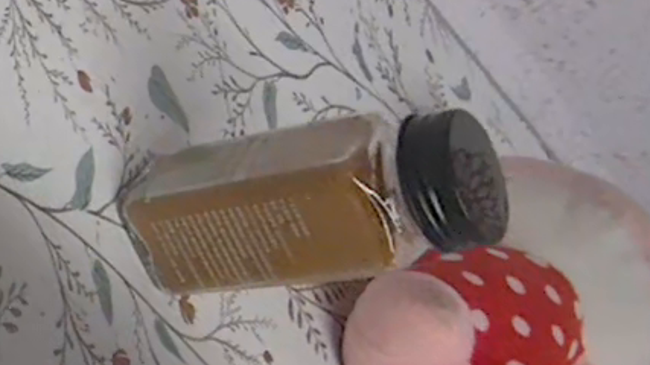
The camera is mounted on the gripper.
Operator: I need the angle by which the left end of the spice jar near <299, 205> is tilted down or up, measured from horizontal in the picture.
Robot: Down by 9 degrees
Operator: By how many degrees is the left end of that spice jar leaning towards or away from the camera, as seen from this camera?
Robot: Away from the camera by 21 degrees
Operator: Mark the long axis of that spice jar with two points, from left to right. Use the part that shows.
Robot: <128, 232> and <502, 173>
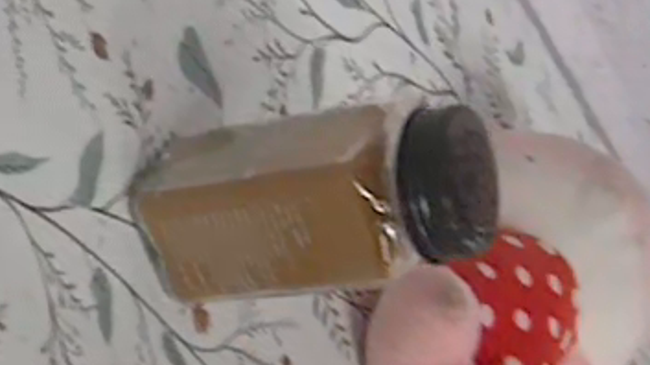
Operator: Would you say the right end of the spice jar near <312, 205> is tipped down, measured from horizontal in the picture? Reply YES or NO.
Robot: NO
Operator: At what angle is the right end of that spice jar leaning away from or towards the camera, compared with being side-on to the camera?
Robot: Towards the camera by 27 degrees
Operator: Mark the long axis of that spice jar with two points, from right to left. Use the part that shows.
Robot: <495, 166> and <139, 241>
